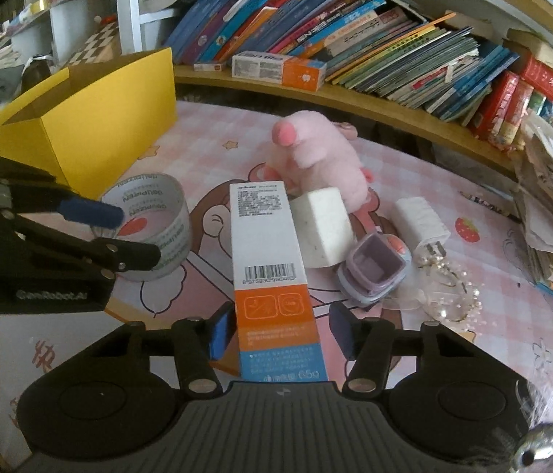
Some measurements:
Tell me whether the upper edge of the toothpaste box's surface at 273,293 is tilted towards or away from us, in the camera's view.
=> away from us
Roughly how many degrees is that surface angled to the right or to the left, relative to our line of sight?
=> 1° to the right
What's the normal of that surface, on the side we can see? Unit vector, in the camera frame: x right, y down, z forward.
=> [0.03, -0.64, -0.77]
